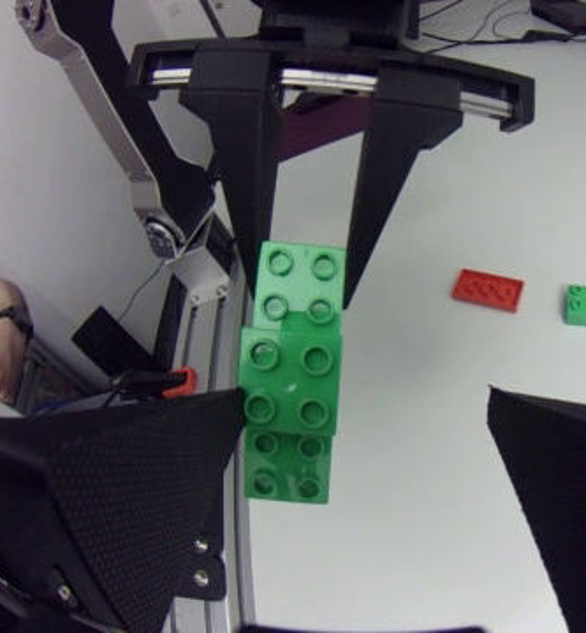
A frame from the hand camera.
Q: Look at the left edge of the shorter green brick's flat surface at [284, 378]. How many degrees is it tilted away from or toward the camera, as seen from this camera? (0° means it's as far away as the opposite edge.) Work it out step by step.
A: Normal (right, down, forward): x=0.02, y=-0.13, z=-0.99
Result: 0°
